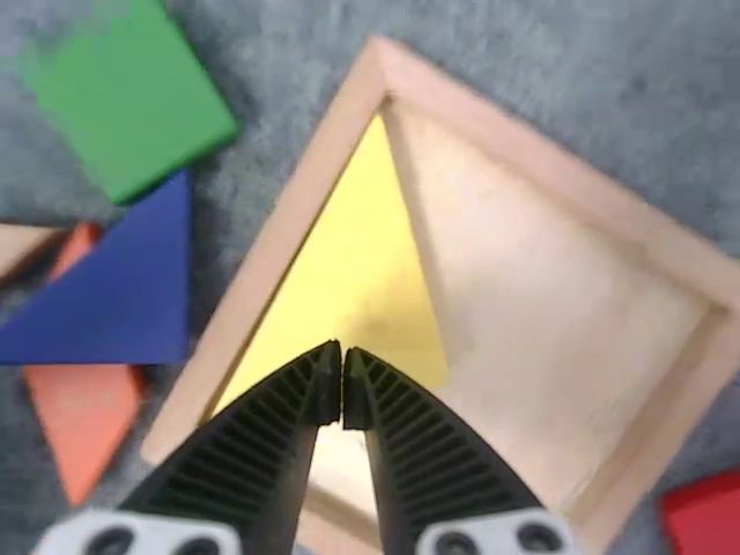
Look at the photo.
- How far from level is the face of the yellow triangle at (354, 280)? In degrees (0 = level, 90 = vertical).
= 1 deg
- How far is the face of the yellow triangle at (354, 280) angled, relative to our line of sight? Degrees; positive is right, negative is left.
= -3
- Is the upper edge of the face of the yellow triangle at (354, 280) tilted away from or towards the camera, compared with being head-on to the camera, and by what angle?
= 9 deg towards the camera
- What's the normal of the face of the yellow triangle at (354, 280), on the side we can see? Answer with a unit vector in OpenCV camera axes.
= x=-0.02, y=0.16, z=-0.99
